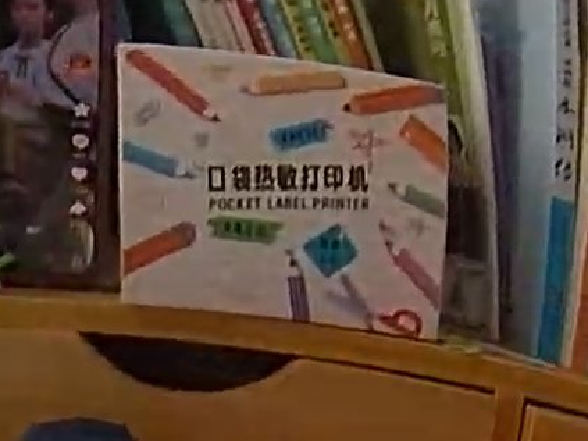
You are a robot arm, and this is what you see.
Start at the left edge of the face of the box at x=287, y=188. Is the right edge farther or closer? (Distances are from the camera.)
farther
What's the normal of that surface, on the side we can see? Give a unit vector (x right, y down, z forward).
(0.19, 0.02, -0.98)
